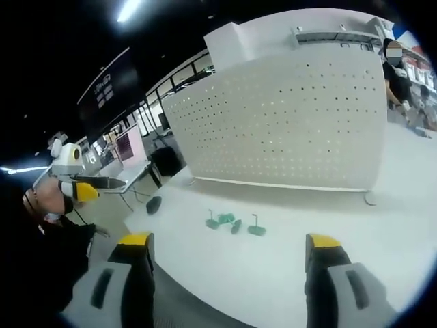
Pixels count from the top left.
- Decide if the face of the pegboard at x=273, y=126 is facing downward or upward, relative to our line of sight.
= downward
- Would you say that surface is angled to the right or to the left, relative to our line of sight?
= to the left
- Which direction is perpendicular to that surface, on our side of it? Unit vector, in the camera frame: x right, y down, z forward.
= x=-0.54, y=0.53, z=-0.66
